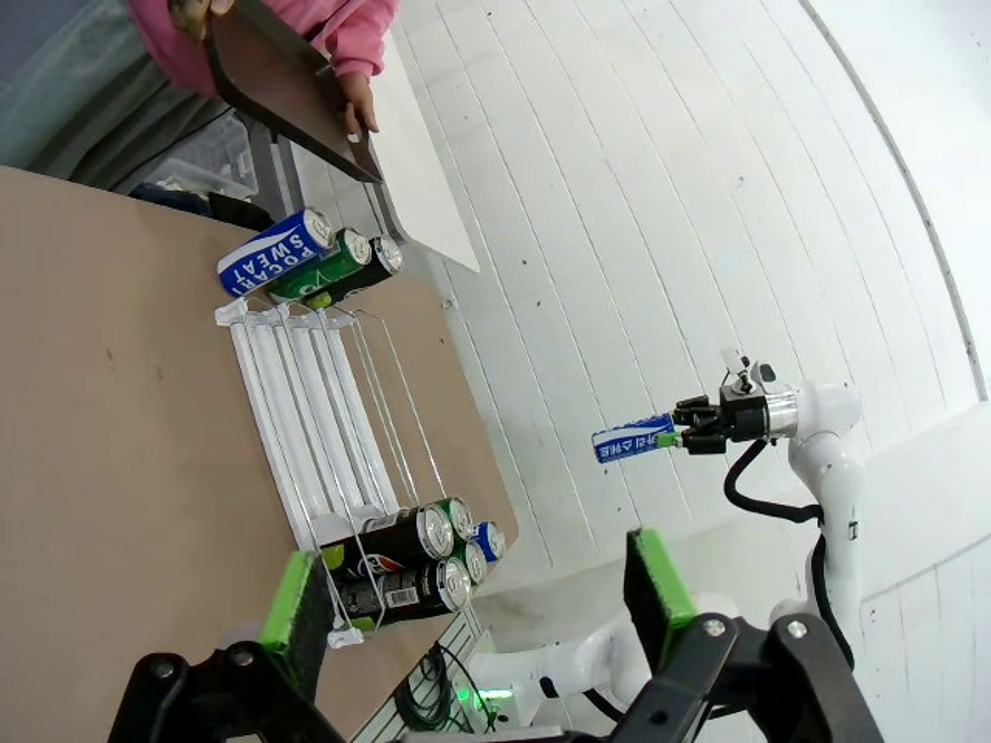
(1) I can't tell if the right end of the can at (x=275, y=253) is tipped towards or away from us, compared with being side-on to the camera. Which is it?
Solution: Towards us.
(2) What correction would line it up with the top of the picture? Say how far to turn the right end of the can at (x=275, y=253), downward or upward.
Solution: Turn it 28 deg downward.
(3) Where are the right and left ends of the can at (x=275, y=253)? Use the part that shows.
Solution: (x=330, y=225) and (x=221, y=283)
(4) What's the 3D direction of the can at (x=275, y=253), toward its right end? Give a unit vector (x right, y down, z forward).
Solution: x=0.92, y=-0.32, z=-0.22
